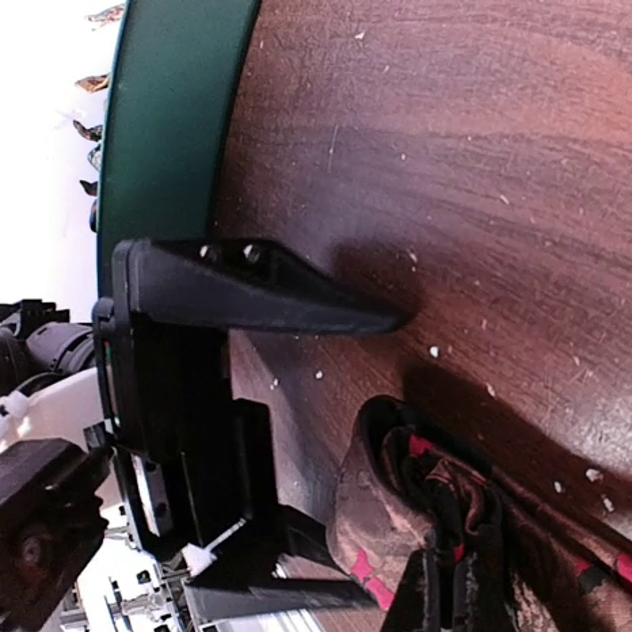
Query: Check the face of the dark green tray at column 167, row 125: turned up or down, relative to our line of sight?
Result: Down
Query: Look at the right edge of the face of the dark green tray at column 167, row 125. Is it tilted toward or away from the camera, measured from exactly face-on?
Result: Away from the camera
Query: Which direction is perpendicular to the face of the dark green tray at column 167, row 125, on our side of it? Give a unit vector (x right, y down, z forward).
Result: [0.50, 0.55, -0.67]
